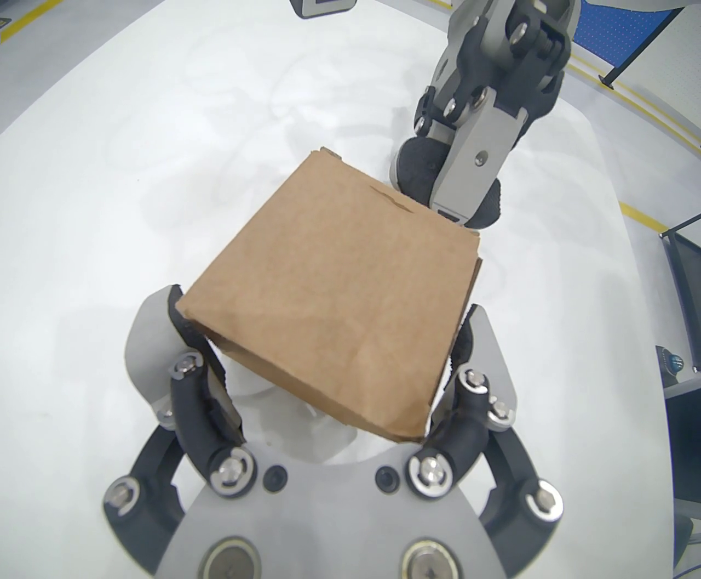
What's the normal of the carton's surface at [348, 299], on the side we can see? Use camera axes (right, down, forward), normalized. (0.25, -0.38, -0.89)
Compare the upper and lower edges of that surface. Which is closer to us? Lower
